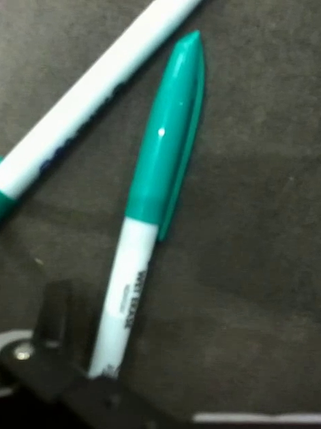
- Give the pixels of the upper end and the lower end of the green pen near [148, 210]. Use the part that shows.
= [198, 32] and [101, 379]
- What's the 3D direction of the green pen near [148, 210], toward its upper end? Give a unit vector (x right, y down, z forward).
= [0.27, -0.96, -0.10]
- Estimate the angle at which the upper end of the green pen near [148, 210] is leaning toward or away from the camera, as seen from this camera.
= 6 degrees toward
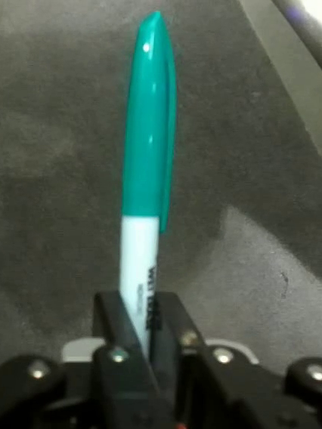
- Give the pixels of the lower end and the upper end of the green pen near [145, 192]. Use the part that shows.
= [133, 355] and [158, 12]
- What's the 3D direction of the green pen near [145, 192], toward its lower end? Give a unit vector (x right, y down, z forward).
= [-0.06, 1.00, -0.05]
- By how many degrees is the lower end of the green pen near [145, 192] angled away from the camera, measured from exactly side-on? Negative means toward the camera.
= -6
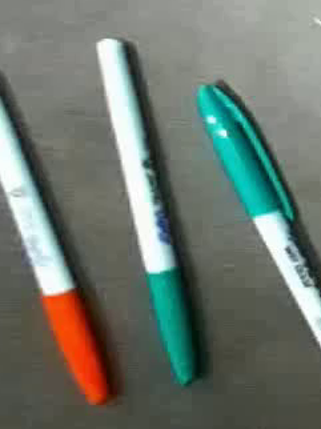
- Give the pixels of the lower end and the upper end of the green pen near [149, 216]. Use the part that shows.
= [189, 383] and [107, 39]
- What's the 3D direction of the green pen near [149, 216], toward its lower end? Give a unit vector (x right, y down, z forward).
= [0.17, 0.97, 0.18]
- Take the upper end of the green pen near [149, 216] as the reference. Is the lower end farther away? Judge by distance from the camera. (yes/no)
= yes
